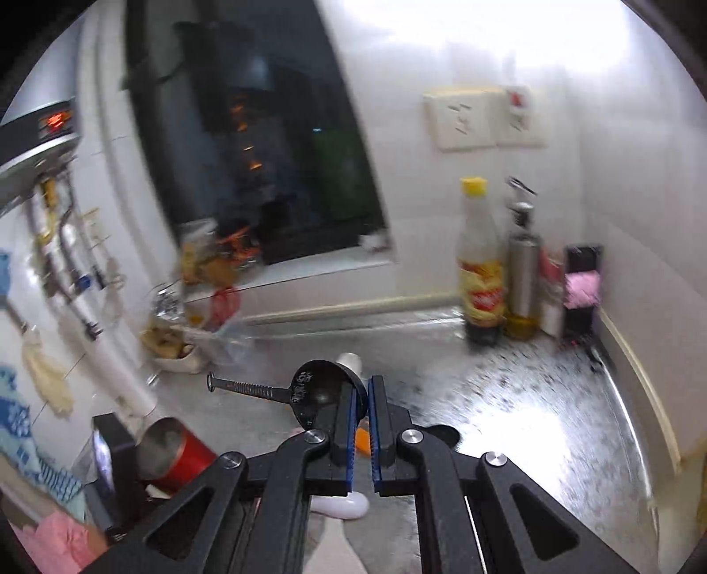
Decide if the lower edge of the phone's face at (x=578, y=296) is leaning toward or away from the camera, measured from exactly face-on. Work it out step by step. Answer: Normal (right, down, forward): [-0.22, 0.33, -0.92]
Result: Away.
